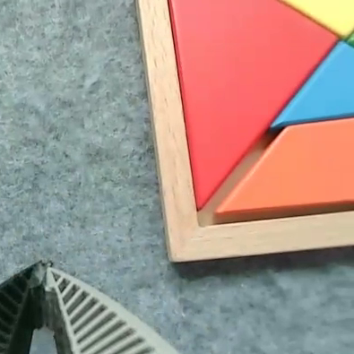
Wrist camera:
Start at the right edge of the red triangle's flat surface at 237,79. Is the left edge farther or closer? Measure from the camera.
closer
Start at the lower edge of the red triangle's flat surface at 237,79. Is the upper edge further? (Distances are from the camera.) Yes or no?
yes
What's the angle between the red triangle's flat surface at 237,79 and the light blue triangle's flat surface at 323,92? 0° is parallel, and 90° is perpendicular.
2°
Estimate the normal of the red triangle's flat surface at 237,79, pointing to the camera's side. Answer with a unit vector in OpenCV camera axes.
(0.10, -0.19, -0.98)
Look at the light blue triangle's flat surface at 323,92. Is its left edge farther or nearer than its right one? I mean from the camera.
nearer
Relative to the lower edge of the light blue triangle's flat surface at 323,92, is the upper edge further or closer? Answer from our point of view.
further
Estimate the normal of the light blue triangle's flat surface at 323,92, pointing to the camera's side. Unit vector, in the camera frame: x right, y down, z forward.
(0.12, -0.18, -0.98)
